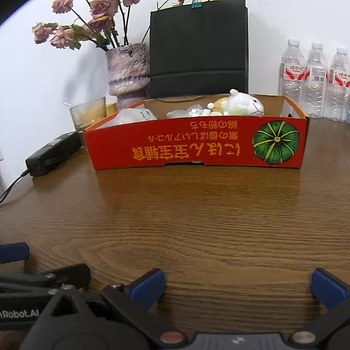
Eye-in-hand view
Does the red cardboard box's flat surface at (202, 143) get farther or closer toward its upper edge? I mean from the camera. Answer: closer
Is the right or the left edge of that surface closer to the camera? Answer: the right edge
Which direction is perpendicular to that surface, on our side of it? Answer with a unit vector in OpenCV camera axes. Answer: (-0.28, 0.52, -0.81)
